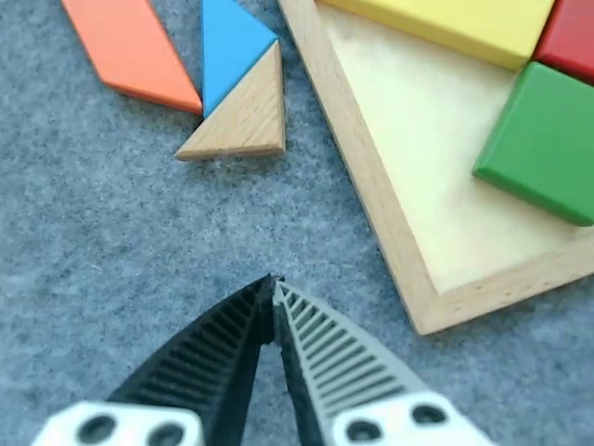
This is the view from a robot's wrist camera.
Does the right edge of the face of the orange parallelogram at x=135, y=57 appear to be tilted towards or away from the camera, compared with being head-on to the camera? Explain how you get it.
Normal (right, down, forward): [-0.08, -0.07, -0.99]
Result: towards
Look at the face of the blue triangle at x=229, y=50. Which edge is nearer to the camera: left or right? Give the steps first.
Normal (right, down, forward): [-0.09, -0.07, -0.99]
Result: right
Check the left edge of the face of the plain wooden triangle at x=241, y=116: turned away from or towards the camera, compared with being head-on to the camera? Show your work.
Normal (right, down, forward): [-0.12, -0.12, -0.99]
Result: away
